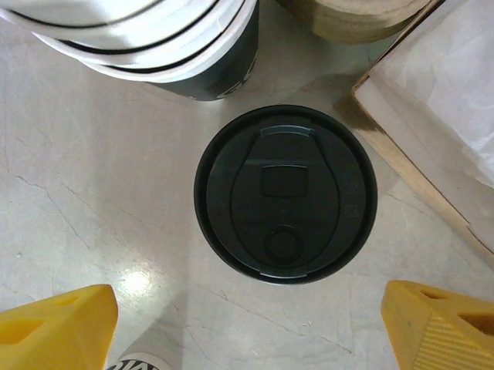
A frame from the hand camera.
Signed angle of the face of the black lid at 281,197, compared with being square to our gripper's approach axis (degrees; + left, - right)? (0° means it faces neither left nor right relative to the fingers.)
6

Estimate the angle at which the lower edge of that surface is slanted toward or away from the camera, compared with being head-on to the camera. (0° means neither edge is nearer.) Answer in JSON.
{"direction": "away", "degrees": 7}

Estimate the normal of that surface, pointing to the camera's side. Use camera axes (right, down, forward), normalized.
[-0.10, 0.09, -0.99]

